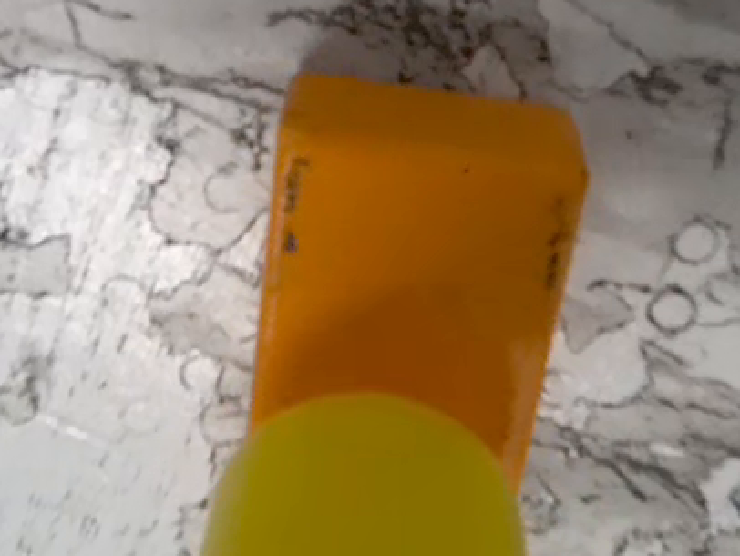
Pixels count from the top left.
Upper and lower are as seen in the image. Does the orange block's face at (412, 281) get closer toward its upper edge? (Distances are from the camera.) yes
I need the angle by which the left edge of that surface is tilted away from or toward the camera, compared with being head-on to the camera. 0°
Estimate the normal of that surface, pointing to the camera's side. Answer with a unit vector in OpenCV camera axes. (-0.04, 0.46, -0.89)
